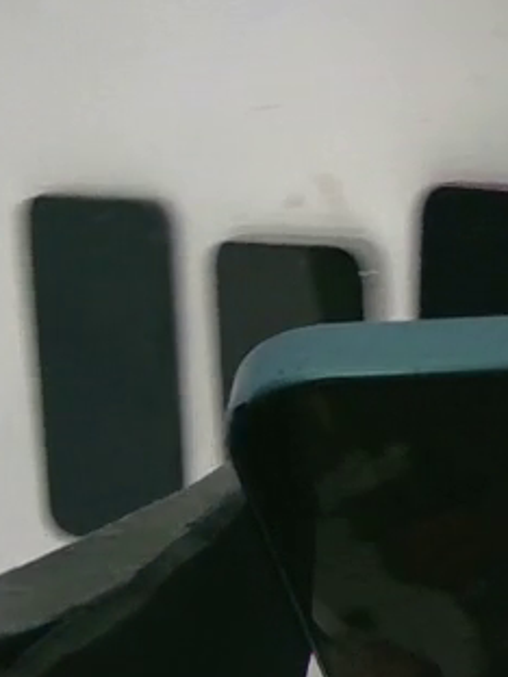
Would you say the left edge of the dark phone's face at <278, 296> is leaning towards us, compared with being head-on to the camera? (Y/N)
N

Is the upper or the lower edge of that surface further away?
Lower.

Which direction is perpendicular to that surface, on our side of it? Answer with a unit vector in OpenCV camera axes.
(-0.62, 0.16, -0.77)

